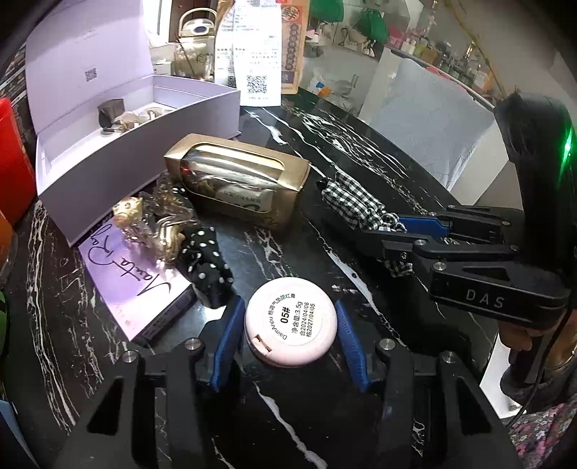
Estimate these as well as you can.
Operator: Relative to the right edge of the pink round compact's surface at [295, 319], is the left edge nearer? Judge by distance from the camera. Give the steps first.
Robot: Normal (right, down, forward): (0.19, -0.61, -0.77)
Result: Yep
